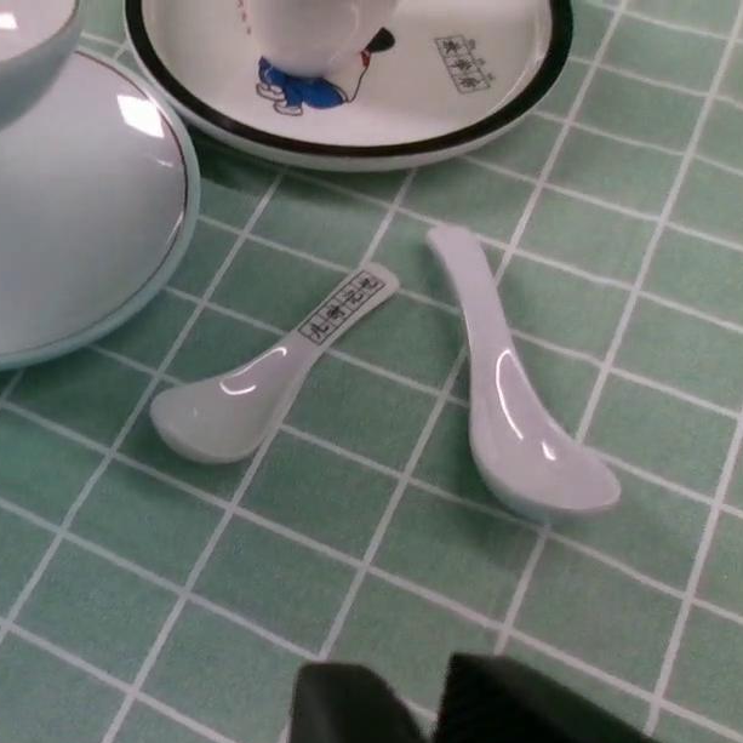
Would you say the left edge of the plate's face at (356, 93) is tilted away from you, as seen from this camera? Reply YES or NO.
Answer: NO
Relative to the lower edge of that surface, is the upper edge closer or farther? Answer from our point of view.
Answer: farther
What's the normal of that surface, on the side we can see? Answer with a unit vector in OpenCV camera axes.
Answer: (0.19, -0.59, -0.78)
